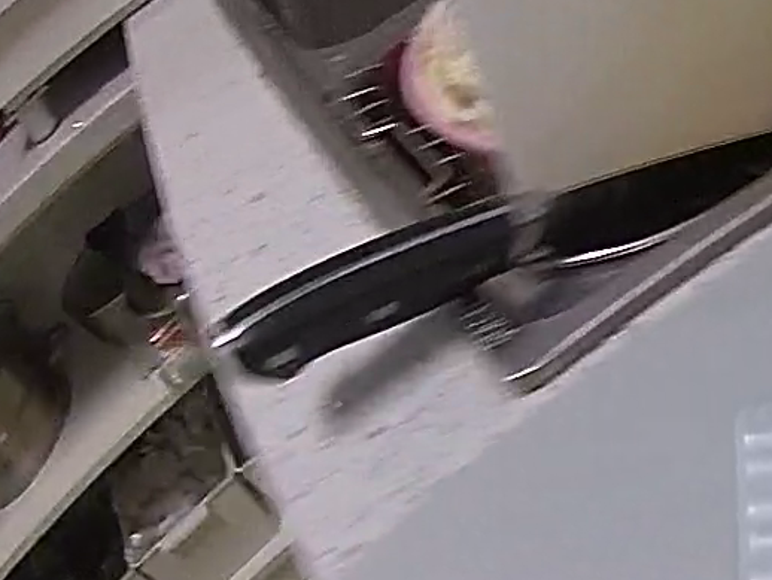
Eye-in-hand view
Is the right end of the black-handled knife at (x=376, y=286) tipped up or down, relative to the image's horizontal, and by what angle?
23° up
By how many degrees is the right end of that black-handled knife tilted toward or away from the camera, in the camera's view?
11° away from the camera
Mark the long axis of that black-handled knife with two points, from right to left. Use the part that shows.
(x=540, y=221) and (x=217, y=361)
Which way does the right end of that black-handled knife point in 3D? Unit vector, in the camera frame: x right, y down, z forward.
x=0.92, y=-0.35, z=0.19
